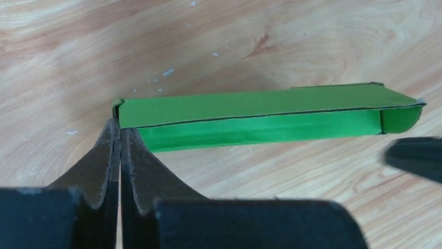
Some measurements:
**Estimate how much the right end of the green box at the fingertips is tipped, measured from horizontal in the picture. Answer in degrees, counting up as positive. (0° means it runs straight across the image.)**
5

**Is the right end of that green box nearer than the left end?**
nope

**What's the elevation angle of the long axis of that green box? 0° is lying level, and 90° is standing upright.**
7 deg

